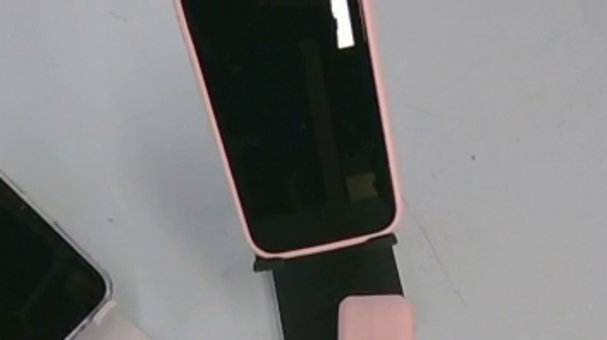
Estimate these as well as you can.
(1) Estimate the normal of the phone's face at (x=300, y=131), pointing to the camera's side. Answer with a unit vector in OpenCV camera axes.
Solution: x=0.02, y=0.25, z=-0.97
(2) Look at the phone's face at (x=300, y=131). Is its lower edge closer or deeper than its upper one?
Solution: Deeper.
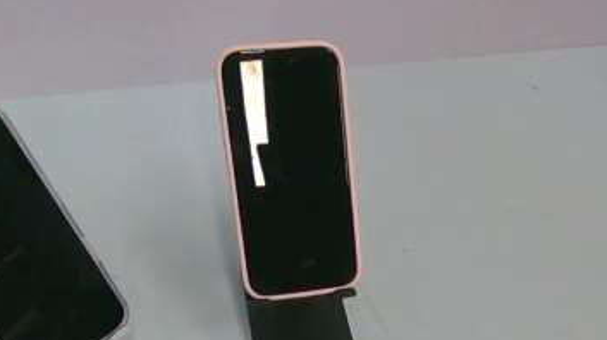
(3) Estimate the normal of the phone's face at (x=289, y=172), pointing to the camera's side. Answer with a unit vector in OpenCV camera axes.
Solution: x=0.11, y=0.07, z=-0.99
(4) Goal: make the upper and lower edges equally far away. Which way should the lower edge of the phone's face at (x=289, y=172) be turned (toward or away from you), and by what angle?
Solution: Turn it toward me by 4 deg.
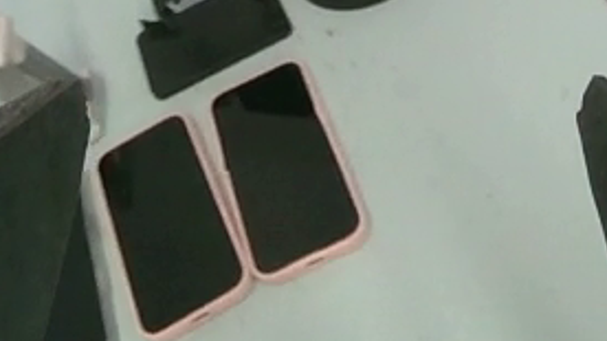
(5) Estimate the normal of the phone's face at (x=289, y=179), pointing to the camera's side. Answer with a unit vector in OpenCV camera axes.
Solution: x=-0.32, y=-0.48, z=-0.81
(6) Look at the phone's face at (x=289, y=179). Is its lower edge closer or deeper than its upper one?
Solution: Closer.
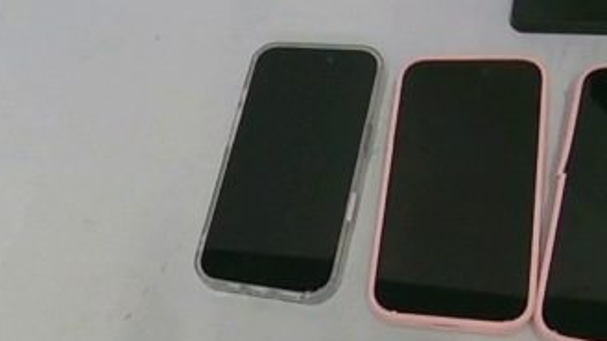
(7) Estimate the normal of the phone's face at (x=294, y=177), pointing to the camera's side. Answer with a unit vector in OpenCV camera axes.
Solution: x=-0.15, y=-0.52, z=-0.84
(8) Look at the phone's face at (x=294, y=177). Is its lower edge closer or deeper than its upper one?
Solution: Closer.
